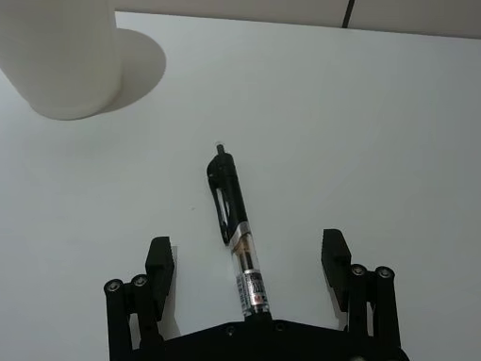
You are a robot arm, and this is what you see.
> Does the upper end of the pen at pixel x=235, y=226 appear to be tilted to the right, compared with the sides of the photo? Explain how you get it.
Ends: upper x=212, y=146; lower x=261, y=315
Result: no
